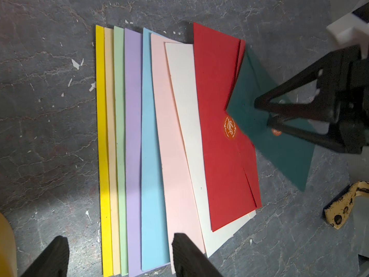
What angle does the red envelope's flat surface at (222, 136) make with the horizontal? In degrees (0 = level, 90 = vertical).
1°.
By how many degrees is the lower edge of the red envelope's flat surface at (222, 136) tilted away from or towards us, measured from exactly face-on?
8° towards.
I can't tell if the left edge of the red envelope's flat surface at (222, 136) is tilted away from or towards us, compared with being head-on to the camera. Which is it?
Towards.
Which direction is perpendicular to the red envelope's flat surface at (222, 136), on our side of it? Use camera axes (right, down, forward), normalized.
x=0.66, y=-0.09, z=-0.75
